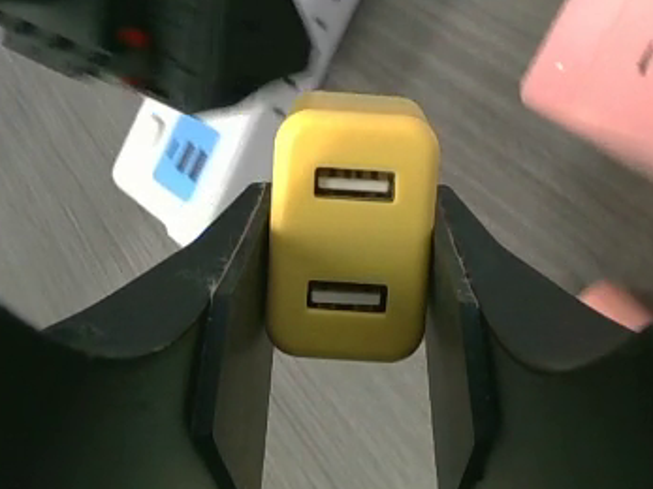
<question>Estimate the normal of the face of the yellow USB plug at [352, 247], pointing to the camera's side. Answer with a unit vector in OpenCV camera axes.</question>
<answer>x=-0.05, y=0.30, z=-0.95</answer>
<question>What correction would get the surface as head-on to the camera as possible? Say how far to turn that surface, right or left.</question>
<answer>turn it 1 deg right</answer>
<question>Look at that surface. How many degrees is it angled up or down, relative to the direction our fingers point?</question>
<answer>43 deg up</answer>
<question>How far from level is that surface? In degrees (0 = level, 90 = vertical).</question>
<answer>46 deg</answer>
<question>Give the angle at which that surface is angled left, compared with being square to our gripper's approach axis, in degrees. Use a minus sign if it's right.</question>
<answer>0</answer>
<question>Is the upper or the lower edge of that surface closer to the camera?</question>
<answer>upper</answer>
